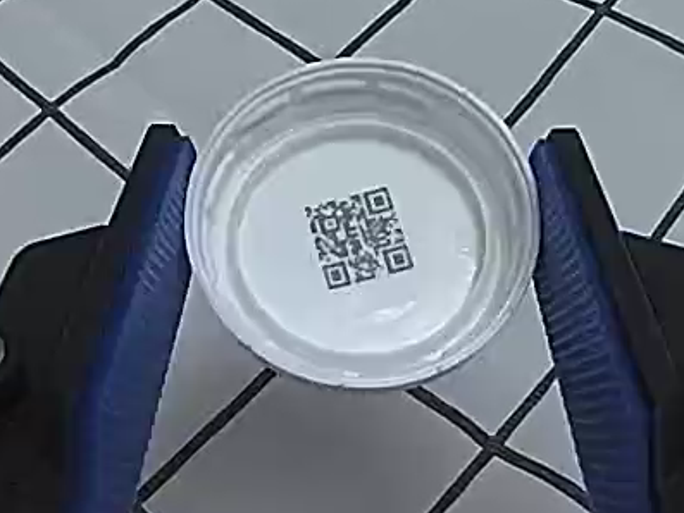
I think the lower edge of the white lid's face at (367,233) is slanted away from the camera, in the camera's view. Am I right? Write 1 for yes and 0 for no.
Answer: 0
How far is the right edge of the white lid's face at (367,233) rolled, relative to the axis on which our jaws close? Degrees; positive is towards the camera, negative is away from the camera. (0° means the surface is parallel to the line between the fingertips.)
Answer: 0
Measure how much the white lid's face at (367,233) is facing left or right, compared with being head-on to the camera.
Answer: 1° right
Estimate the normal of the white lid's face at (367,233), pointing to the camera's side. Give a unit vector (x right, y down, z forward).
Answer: (-0.01, -0.25, -0.97)
